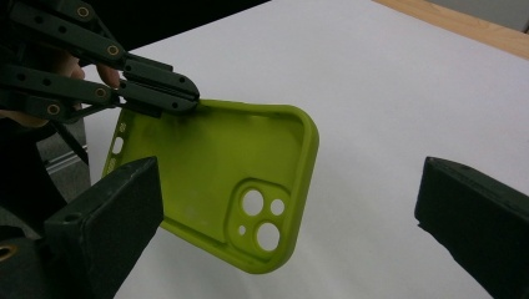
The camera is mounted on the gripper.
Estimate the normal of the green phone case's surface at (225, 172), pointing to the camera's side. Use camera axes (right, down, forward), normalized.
(-0.51, -0.17, -0.84)

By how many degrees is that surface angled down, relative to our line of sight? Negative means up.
-8

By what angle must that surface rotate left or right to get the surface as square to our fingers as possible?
turn it 35° right

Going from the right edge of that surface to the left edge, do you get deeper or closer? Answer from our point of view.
deeper

